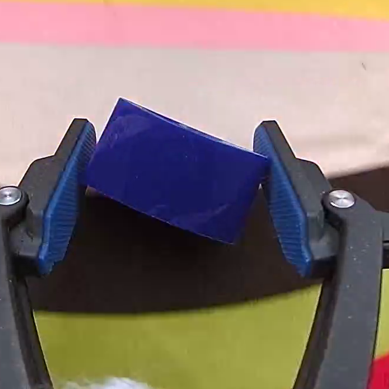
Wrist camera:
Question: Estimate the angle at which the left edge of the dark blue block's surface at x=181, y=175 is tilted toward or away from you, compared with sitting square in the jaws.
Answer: Away from me by 1°.

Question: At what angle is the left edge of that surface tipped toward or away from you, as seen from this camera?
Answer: Toward me by 1°.

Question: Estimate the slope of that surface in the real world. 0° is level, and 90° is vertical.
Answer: 22°.

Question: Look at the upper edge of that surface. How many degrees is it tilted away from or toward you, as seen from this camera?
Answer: Toward me by 8°.

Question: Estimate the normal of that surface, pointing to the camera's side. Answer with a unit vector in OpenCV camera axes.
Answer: x=0.06, y=0.20, z=-0.98

